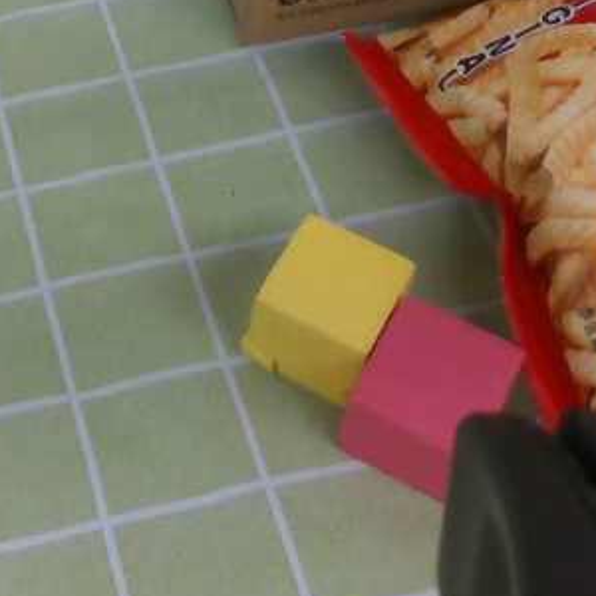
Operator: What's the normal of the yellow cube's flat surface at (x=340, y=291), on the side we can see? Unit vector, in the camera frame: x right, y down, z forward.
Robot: [0.09, -0.48, -0.87]
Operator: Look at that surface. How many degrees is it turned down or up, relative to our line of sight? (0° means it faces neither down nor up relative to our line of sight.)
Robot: 29° up
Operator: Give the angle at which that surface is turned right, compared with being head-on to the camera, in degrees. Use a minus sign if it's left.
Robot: 8
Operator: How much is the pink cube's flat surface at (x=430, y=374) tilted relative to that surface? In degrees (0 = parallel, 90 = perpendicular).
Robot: 1°
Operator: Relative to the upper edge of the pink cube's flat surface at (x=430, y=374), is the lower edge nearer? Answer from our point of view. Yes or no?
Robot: yes
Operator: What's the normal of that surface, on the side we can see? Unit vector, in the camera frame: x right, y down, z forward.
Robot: [0.07, -0.48, -0.88]
